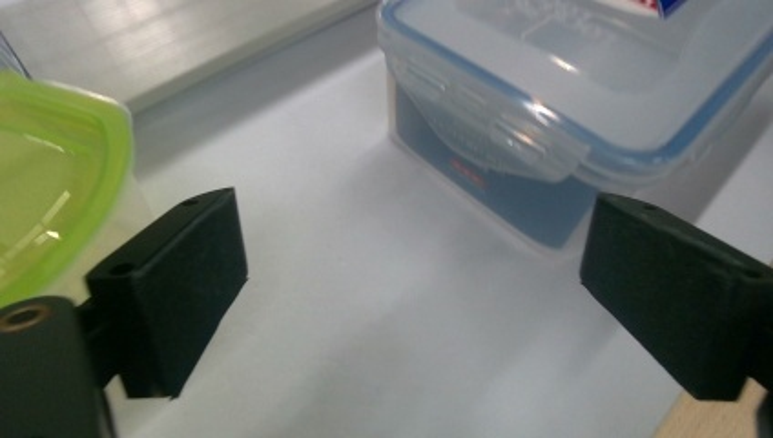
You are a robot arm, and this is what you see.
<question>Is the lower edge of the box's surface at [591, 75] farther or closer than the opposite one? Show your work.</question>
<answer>Normal (right, down, forward): x=-0.02, y=-0.53, z=-0.85
Result: closer</answer>
